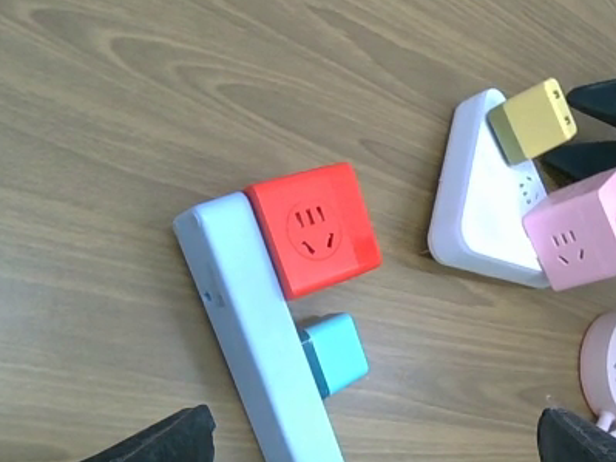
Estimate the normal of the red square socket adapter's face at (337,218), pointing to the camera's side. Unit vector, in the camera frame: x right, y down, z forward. (0.44, -0.19, -0.88)
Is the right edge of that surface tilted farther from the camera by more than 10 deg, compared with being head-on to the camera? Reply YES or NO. YES
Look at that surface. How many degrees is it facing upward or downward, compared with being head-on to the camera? 13 deg up
